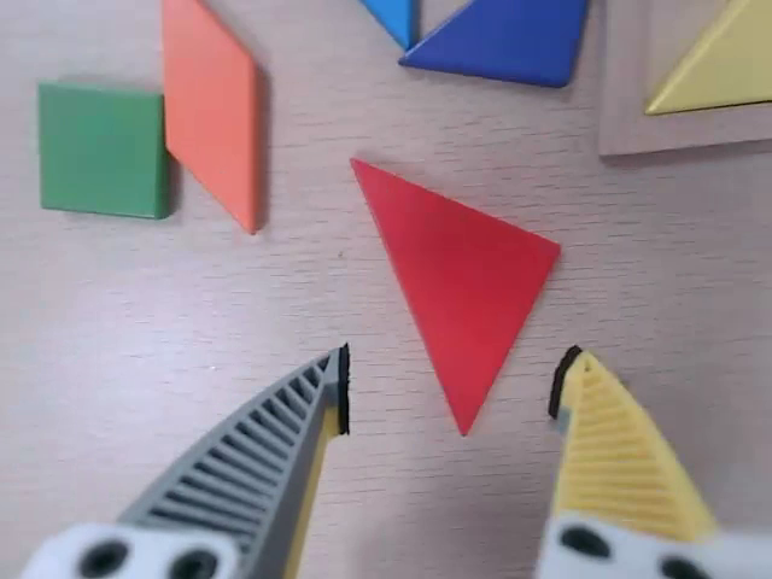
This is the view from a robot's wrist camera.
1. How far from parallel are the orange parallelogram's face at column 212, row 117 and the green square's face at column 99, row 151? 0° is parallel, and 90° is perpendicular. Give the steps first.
Normal (right, down, forward): [-0.05, 0.26, -0.96]
Other normal: [0.03, 0.25, -0.97]
Result: 4°
